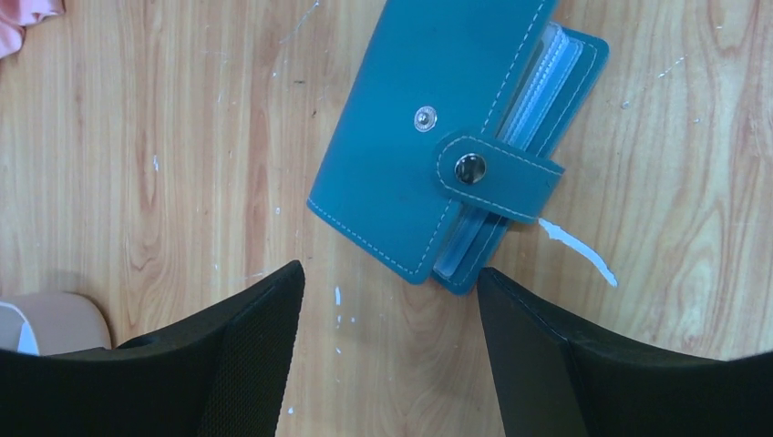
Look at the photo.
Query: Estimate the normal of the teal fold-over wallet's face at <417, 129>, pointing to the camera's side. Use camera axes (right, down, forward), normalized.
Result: x=-0.59, y=-0.03, z=-0.81
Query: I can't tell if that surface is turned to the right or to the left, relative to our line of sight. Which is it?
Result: left
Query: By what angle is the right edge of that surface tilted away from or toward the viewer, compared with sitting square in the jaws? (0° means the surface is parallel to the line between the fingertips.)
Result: 35° toward
